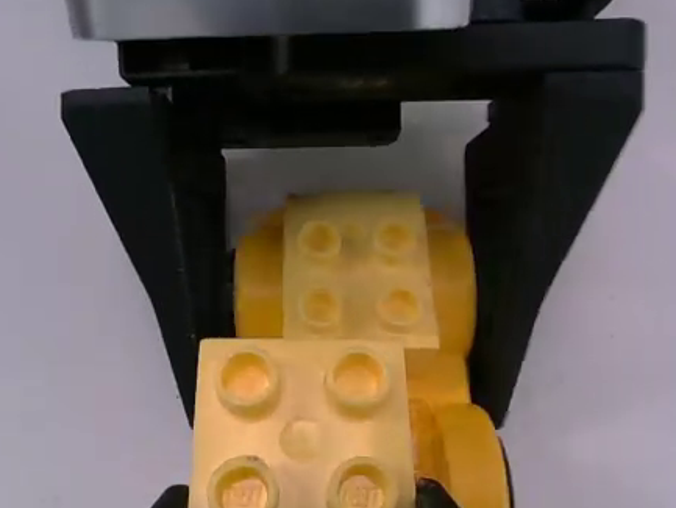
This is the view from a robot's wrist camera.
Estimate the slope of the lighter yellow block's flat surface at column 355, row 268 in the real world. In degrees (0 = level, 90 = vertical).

7°.

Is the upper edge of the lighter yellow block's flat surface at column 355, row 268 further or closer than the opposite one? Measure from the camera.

Further.

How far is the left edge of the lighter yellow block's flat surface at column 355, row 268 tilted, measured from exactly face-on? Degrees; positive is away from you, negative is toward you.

-5

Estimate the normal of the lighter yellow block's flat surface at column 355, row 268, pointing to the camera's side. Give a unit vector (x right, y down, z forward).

(0.06, -0.39, -0.92)

